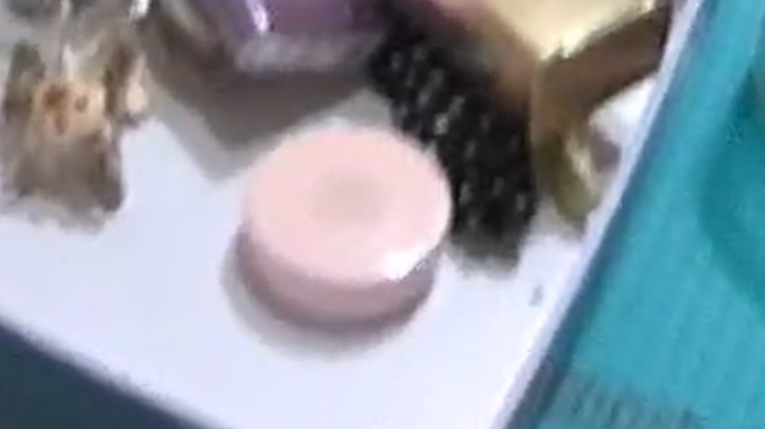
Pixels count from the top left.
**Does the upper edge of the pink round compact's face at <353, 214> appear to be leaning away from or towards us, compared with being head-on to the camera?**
Away

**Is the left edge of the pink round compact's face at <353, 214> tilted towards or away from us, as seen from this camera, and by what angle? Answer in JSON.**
{"direction": "towards", "degrees": 2}

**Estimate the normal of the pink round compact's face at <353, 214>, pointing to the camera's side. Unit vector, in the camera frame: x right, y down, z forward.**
x=0.05, y=-0.57, z=-0.82

